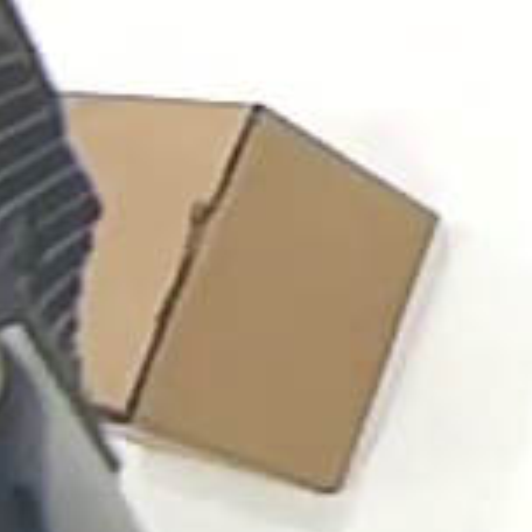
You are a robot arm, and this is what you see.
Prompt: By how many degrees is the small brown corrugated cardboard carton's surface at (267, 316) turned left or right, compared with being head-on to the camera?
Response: 37 degrees right.

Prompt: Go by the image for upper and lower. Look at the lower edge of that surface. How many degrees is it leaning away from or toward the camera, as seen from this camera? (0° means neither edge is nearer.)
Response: 13 degrees away from the camera.

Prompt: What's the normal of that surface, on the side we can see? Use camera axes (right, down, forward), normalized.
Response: (0.58, 0.17, -0.79)

